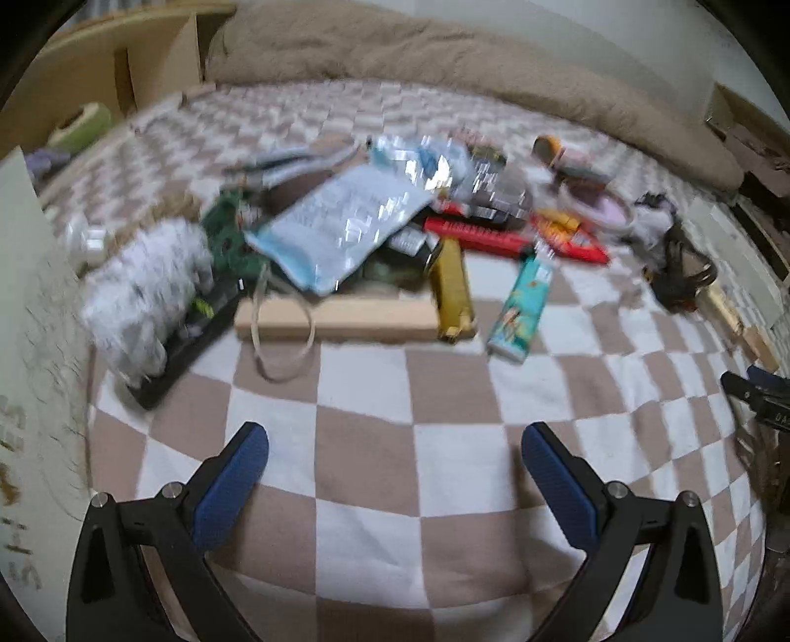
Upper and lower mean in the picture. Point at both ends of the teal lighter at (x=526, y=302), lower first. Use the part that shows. (x=502, y=358) and (x=547, y=244)
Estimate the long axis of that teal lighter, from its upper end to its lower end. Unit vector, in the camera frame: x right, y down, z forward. x=-0.53, y=0.65, z=-0.54
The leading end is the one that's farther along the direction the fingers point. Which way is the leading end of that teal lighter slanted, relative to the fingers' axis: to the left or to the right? Right.
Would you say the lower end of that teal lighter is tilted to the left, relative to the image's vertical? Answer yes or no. Yes.
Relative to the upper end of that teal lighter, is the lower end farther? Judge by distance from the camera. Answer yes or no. No.
